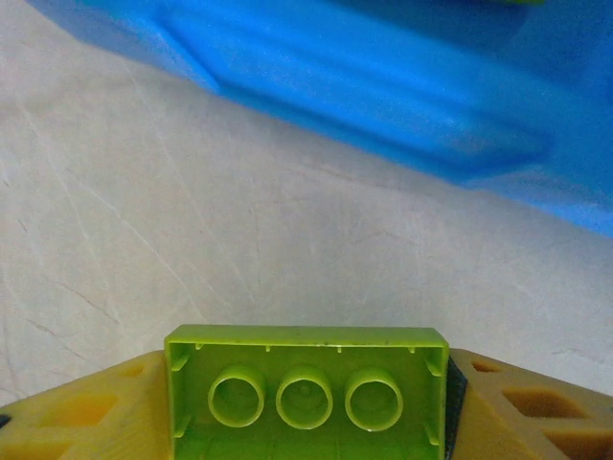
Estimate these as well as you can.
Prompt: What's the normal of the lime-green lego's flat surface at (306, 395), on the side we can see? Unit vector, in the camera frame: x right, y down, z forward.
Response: x=-0.07, y=0.06, z=-1.00

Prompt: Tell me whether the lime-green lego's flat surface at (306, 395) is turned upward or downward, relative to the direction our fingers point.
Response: Up

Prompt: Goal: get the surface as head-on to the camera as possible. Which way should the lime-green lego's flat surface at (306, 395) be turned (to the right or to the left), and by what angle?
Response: Turn it right by 4 degrees

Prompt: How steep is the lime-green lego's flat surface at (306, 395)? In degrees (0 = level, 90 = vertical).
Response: 3 degrees

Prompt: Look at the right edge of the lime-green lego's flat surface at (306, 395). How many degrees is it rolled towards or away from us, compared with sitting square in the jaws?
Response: Towards by 4 degrees

